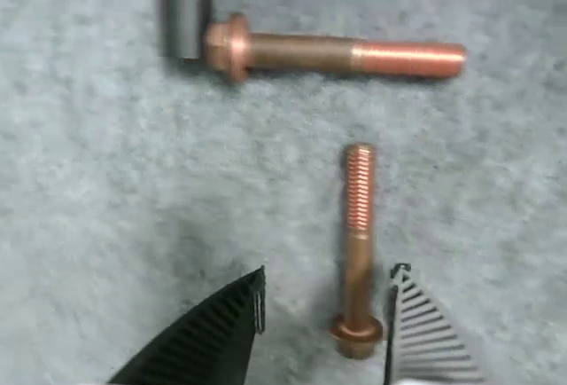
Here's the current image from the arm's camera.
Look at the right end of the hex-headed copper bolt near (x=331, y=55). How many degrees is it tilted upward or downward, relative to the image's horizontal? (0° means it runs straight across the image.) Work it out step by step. Ends: right (x=464, y=64); left (x=205, y=47)
Result: 4° downward
